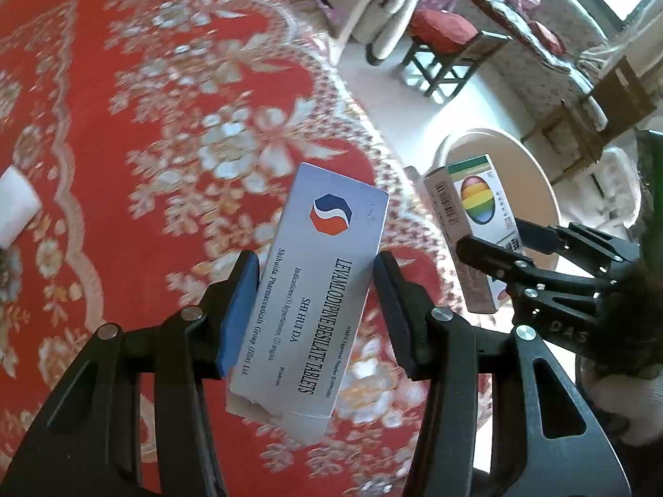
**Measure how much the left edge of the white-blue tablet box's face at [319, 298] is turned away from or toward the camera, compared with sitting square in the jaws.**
Toward by 12°.

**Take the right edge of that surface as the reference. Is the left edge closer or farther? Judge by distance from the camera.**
Closer.

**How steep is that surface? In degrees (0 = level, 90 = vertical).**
2°.

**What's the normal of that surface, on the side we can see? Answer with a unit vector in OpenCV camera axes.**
x=0.26, y=-0.24, z=-0.93

